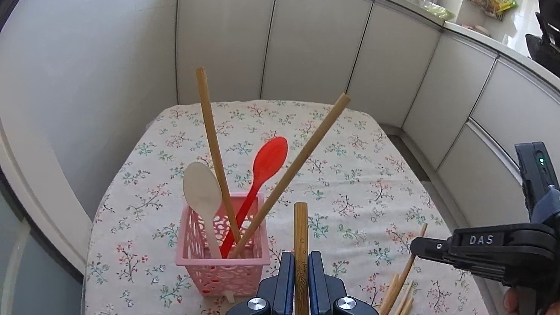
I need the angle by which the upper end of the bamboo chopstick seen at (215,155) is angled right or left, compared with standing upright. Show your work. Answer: Ends: upper (200,67); lower (239,241)
Axis, lower to upper (right, down, forward): [-0.16, -0.96, -0.22]
Up: [0.13, -0.78, -0.61]
Result: 11 degrees left
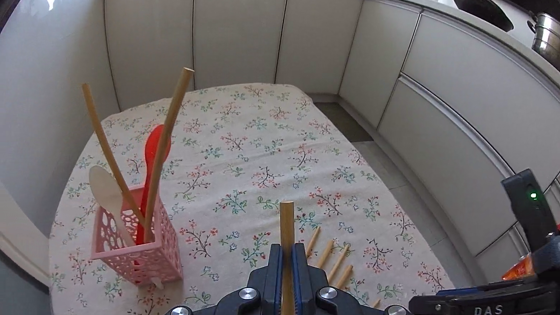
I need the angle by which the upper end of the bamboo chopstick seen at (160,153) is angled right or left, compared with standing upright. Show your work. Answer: Ends: upper (189,68); lower (145,242)
Axis, lower to upper (right, down, forward): [0.46, -0.84, -0.29]
Up: [0.12, -0.75, -0.65]
Result: 29 degrees right
